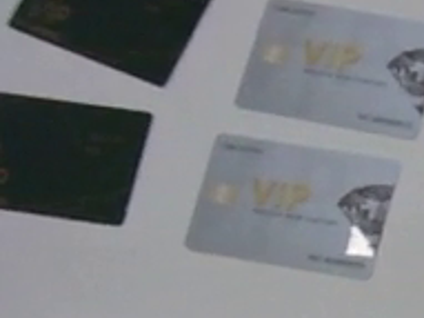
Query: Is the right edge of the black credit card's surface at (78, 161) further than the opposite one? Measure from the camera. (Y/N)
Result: N
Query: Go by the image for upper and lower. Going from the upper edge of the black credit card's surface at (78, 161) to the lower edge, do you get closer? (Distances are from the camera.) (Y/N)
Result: Y
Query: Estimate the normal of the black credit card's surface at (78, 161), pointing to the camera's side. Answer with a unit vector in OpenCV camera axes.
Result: (-0.52, -0.47, -0.72)
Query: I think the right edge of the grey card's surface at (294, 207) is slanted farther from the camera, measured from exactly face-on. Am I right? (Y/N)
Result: N
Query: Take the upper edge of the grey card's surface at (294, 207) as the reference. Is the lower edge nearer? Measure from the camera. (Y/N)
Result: Y
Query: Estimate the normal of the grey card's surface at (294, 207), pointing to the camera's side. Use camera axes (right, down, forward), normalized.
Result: (-0.52, -0.47, -0.72)
